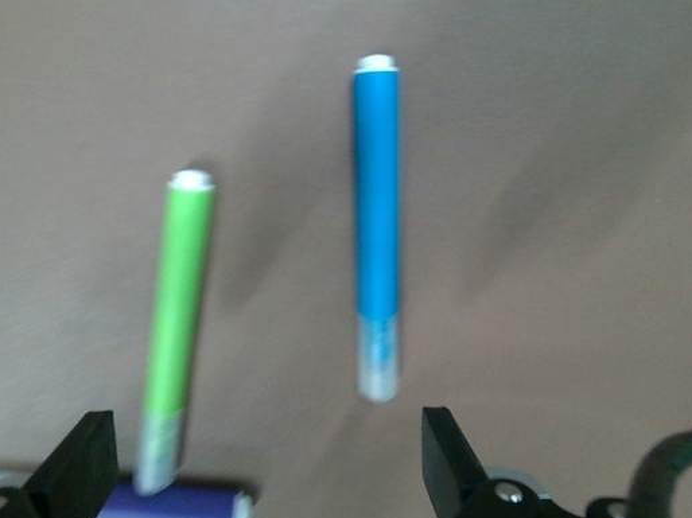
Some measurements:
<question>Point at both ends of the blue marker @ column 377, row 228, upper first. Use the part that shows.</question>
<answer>column 376, row 55 and column 377, row 401</answer>
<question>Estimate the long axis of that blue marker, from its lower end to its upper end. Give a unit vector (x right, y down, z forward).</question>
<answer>x=-0.01, y=-0.96, z=-0.29</answer>
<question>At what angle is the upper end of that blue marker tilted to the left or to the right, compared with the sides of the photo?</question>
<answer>0°</answer>
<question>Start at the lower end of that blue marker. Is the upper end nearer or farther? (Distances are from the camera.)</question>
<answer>nearer</answer>
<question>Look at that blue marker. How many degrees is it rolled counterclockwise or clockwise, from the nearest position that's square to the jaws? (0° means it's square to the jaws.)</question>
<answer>CCW by 1°</answer>
